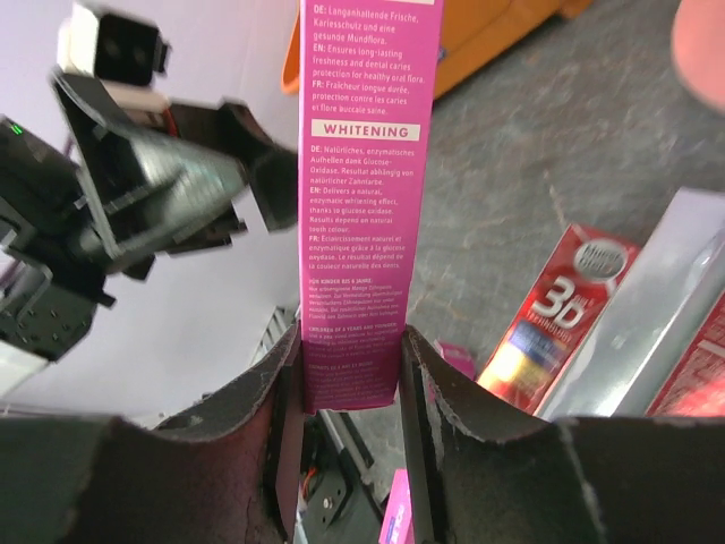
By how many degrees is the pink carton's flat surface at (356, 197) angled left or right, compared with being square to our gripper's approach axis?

12° right.

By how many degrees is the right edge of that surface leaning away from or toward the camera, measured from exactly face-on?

11° away from the camera.

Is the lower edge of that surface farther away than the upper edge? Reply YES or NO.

YES

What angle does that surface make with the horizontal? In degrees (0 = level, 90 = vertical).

80°.

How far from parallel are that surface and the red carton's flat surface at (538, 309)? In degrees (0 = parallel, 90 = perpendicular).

80°.

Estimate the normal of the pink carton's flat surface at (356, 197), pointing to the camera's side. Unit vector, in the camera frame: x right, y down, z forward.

(0.19, 0.41, -0.89)

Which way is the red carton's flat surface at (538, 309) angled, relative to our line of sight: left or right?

Left.

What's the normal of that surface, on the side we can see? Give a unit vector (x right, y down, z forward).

(-0.81, -0.29, -0.51)

